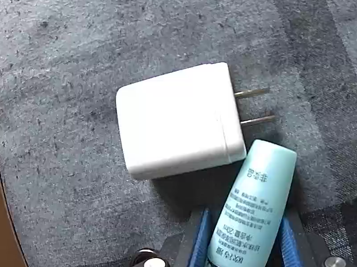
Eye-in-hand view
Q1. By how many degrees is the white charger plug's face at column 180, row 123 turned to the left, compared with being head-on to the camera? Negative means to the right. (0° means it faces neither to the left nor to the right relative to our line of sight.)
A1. 14

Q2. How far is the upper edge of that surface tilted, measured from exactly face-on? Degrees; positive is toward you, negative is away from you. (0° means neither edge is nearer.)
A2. -6

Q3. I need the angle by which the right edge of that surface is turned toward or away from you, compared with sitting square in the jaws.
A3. 1° toward

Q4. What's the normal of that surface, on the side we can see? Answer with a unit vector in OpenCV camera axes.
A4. [-0.25, -0.07, -0.97]

